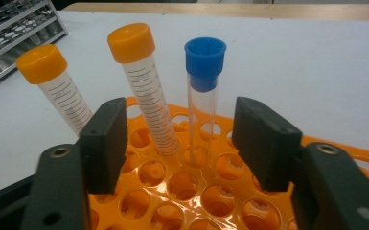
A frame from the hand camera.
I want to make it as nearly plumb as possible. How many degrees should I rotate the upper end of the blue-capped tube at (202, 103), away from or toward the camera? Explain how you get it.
Ends: upper (205, 37); lower (200, 167)
Axis, lower to upper (right, down, forward): [-0.04, -0.67, -0.74]
Up: [-0.12, -0.66, -0.74]
Result: Turn it toward the camera by 1 degree.
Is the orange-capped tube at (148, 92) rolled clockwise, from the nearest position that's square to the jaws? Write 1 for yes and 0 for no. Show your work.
Ends: lower (170, 154); upper (125, 26)
Axis, upper to lower (right, down, forward): [0.16, 0.71, 0.69]
Fingers: [-0.09, -0.31, 0.95]
Result: 0
